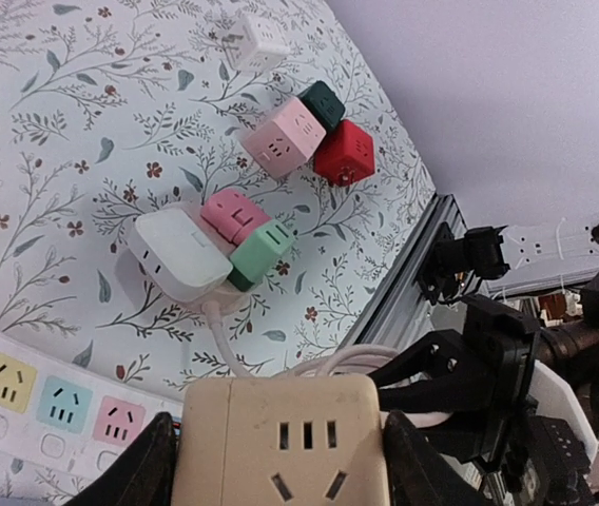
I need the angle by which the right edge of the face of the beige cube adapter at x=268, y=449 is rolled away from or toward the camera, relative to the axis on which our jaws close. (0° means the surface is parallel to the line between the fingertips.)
0 degrees

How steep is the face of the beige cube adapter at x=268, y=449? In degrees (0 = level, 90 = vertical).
43 degrees

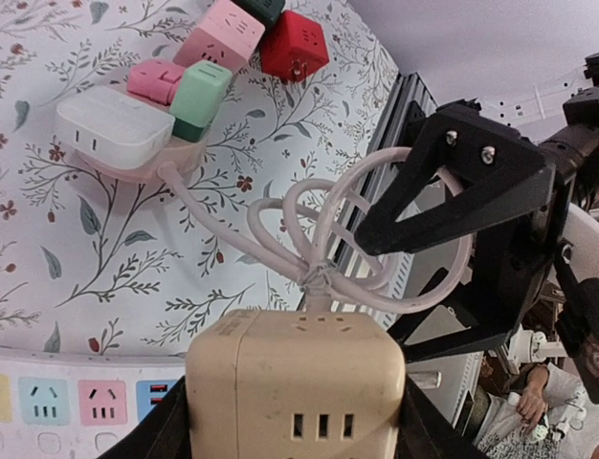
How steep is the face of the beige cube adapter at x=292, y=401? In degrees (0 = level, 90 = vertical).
40 degrees

